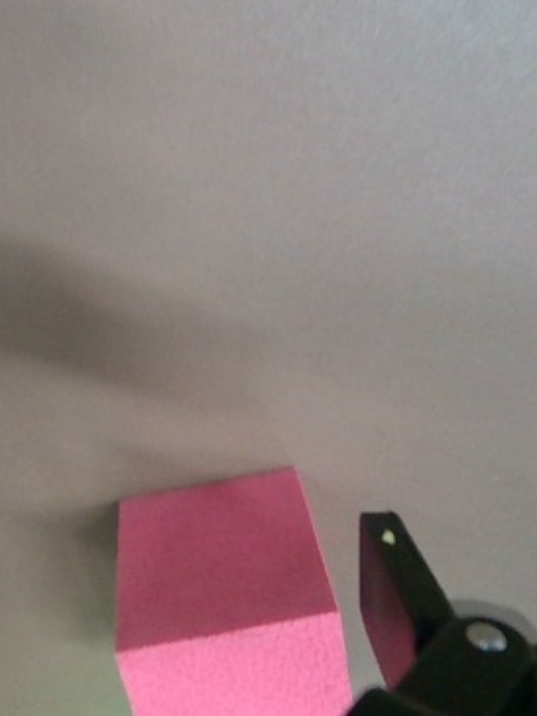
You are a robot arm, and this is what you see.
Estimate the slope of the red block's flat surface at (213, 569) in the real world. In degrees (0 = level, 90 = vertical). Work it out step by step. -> Normal (right, down, forward): x=-0.12, y=-0.86, z=-0.50
Up: x=0.17, y=0.48, z=-0.86
Result: 90 degrees
